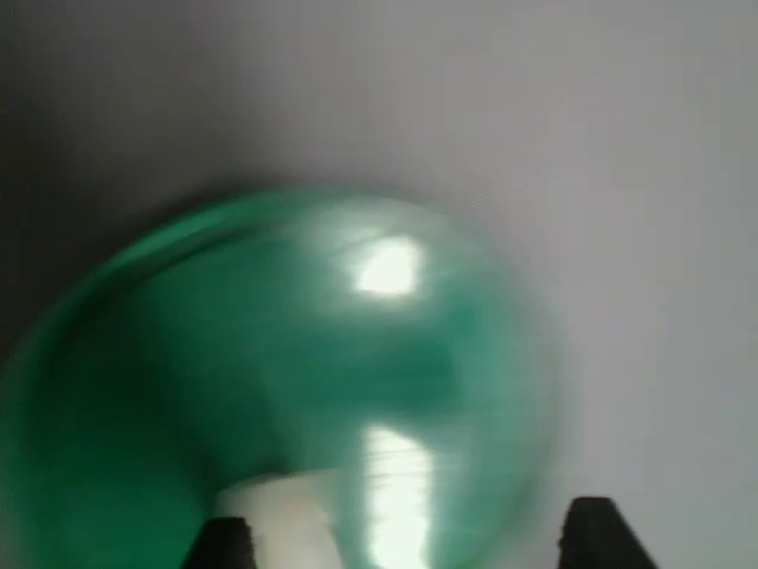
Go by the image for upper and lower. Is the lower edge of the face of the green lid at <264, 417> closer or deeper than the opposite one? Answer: deeper
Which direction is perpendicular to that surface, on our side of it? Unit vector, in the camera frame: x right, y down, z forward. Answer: (0.21, 0.27, -0.94)
